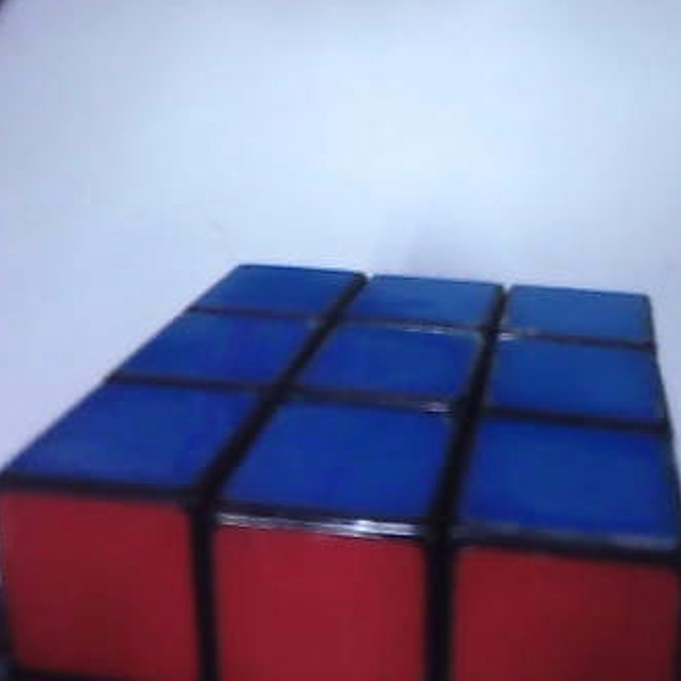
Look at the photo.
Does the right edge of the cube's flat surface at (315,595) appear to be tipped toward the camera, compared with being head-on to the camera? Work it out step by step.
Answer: Normal (right, down, forward): [-0.24, 0.40, -0.88]
Result: yes
